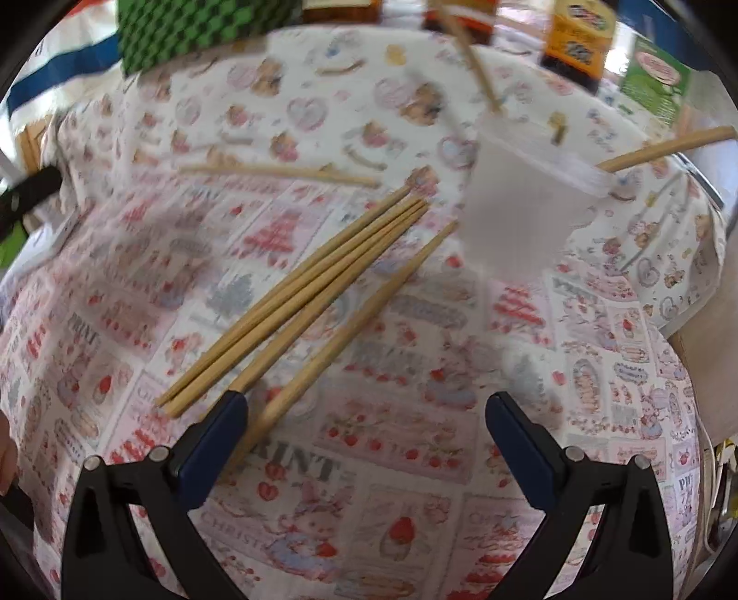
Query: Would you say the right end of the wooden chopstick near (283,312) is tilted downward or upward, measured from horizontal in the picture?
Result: up
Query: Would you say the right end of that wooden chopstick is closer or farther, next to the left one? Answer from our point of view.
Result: farther
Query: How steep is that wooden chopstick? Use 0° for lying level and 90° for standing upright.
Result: 1°
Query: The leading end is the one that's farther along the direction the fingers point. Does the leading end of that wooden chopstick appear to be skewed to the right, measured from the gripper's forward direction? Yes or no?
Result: yes
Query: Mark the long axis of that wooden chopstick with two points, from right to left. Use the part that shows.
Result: (407,217) and (169,415)
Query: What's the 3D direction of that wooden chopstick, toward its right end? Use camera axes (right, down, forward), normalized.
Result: x=0.61, y=-0.58, z=0.55
